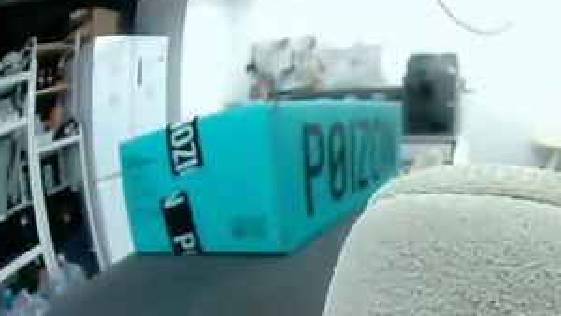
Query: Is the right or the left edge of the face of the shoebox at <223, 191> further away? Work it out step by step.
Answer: Normal (right, down, forward): [-0.54, 0.14, -0.83]
Result: The left edge.
